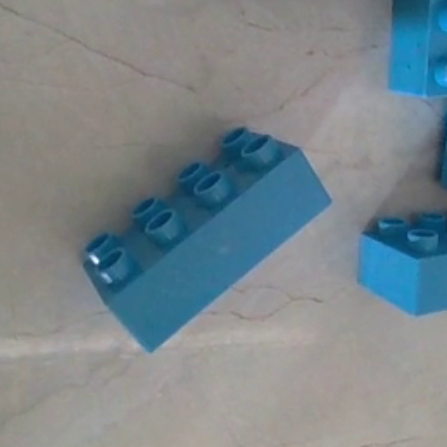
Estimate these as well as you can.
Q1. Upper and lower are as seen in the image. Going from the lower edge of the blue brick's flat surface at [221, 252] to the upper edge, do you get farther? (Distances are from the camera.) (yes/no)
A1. No.

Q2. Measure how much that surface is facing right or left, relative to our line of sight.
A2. Right by 21 degrees.

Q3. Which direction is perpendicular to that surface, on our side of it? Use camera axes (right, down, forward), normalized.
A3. x=0.35, y=0.24, z=-0.90

